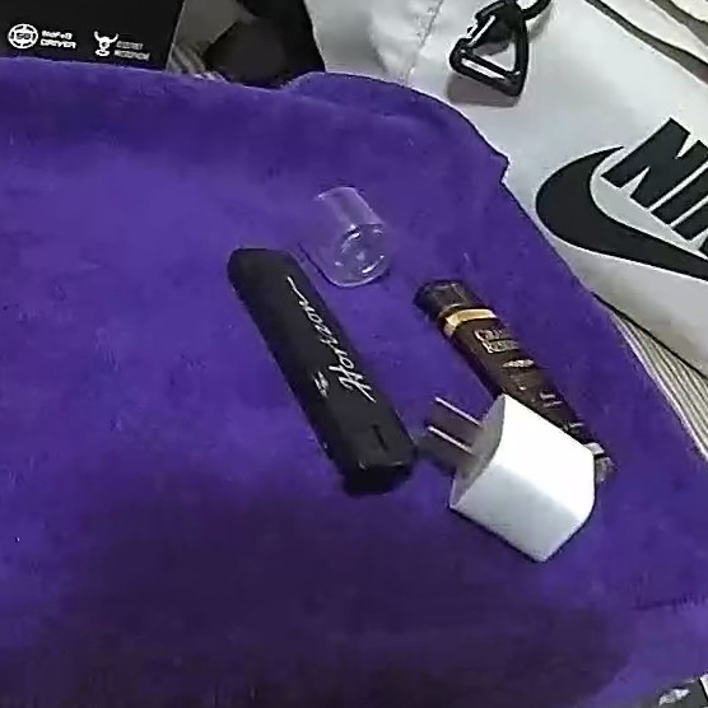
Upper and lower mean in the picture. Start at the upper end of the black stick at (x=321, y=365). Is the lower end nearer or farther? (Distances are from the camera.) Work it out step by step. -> Ends: lower (x=391, y=489); upper (x=243, y=245)
Axis, upper to lower (right, down, forward): [0.44, 0.70, -0.56]
Result: Nearer
